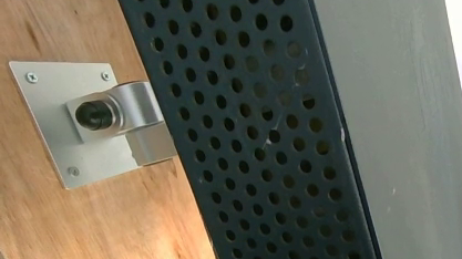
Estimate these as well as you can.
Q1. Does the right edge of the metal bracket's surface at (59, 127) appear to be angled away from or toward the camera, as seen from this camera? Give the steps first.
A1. Normal (right, down, forward): x=0.83, y=-0.25, z=-0.49
Result: away

